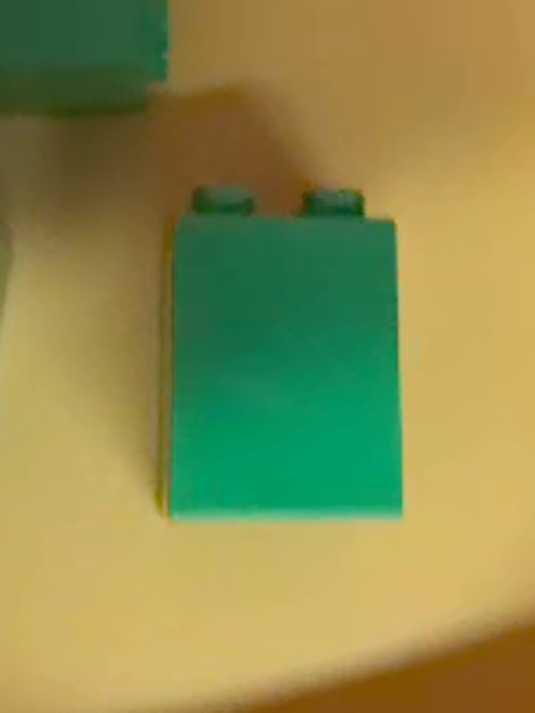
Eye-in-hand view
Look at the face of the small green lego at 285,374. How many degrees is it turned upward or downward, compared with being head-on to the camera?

Up by 4°

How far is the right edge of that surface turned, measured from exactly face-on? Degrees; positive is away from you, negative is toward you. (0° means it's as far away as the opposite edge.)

7

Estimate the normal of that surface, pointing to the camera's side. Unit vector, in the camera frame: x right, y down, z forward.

x=0.10, y=-0.08, z=-0.99

